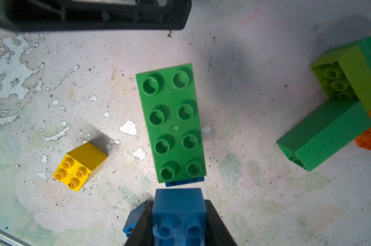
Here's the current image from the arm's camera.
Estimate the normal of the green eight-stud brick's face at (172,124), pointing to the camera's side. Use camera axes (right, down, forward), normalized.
[0.10, 0.17, -0.98]
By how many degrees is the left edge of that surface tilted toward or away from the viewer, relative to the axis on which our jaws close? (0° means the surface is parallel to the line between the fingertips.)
toward by 2°
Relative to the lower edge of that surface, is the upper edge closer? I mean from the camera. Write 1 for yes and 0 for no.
1
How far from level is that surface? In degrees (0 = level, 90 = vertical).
2°
